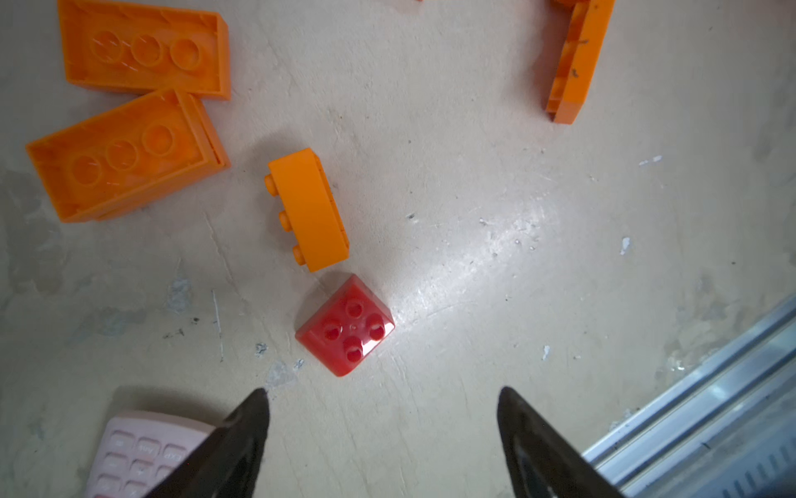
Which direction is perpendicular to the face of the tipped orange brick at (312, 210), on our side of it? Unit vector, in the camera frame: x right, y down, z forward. [0.17, 0.18, -0.97]
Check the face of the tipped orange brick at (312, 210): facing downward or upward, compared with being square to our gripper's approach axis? up
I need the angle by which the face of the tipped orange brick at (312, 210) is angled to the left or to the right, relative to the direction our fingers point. 6 degrees right
